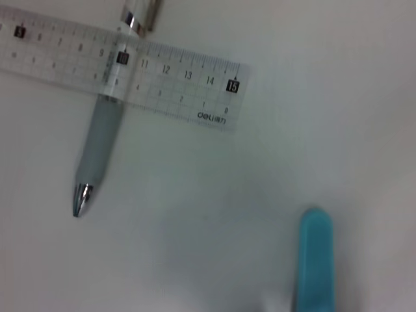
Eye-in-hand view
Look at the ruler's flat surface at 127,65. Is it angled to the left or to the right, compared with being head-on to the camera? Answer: left
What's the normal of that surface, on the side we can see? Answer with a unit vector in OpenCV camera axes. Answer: [-0.15, -0.05, -0.99]
